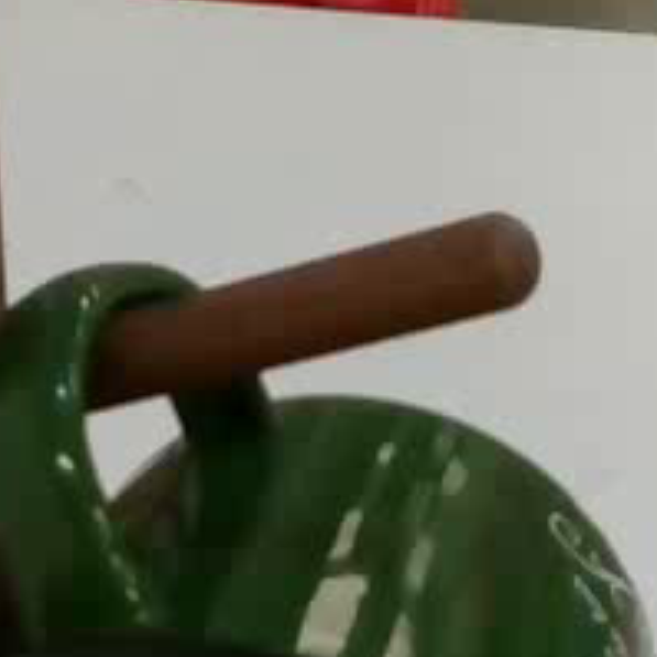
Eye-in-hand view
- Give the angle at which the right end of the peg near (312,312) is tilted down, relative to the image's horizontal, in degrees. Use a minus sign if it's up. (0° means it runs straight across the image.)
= -16
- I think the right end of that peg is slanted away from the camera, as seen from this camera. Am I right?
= no
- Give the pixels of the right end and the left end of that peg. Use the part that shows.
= (538,248) and (87,375)
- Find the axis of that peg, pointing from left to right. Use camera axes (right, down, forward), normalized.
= (0.81, -0.22, -0.55)
